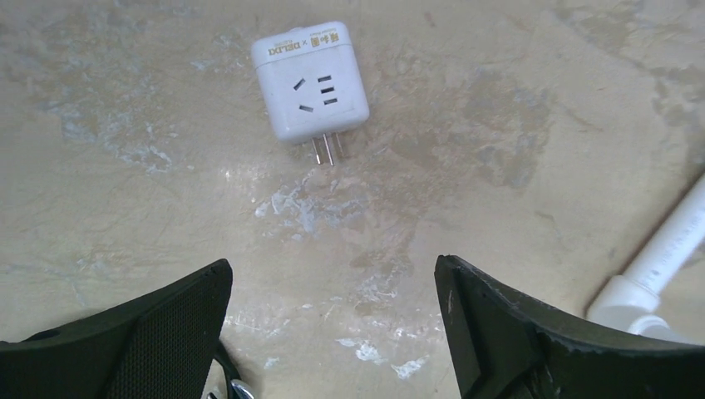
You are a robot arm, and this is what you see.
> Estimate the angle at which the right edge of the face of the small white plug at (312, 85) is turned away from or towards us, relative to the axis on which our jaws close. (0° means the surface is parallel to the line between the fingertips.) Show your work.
Normal (right, down, forward): (0.10, 0.12, -0.99)
Line between the fingertips: (1.00, 0.01, 0.00)
Result: Away by 6 degrees.
